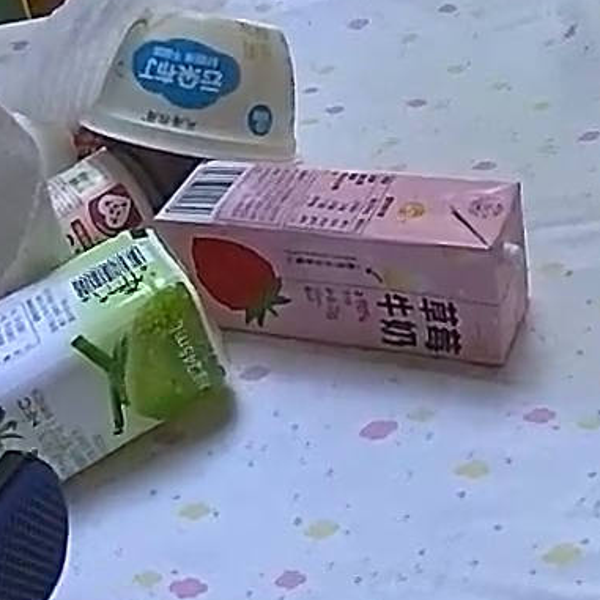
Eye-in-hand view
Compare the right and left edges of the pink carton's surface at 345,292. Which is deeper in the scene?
Left
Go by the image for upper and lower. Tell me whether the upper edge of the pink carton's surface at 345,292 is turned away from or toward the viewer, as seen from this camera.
Toward
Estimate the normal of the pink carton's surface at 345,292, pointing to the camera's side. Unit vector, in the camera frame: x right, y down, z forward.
(-0.38, 0.60, -0.70)
